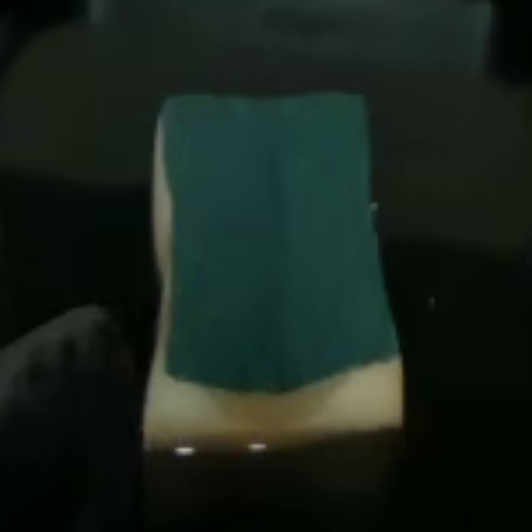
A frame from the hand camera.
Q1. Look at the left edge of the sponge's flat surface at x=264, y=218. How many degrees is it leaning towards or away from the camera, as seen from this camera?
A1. 0 degrees

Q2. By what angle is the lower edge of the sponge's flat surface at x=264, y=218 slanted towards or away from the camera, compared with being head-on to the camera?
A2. 42 degrees towards

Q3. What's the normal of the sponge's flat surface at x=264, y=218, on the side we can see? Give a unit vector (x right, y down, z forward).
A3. (-0.01, -0.63, -0.77)

